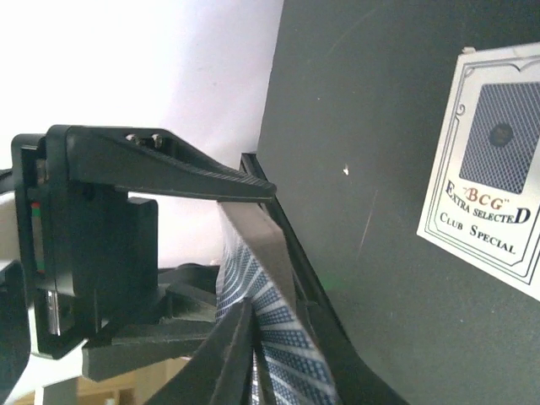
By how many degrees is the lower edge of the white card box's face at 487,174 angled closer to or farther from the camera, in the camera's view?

3° closer.

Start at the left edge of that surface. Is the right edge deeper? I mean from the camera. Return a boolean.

False

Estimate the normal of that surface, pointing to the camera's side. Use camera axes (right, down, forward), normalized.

(-0.95, 0.00, -0.32)

